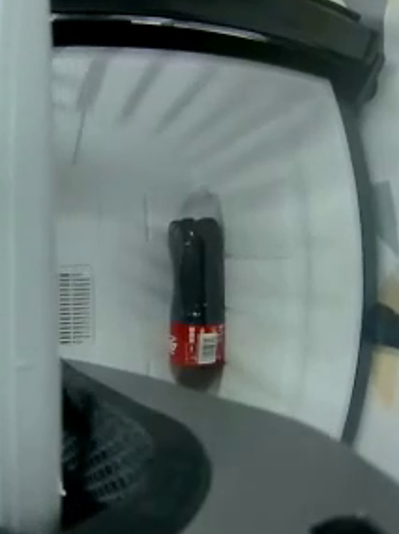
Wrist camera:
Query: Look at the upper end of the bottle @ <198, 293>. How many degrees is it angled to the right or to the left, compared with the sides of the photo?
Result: Left by 1 degree
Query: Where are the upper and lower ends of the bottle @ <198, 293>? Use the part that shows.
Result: <194, 217> and <196, 371>
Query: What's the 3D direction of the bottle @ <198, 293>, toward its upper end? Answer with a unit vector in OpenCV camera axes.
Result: x=-0.04, y=-1.00, z=0.03
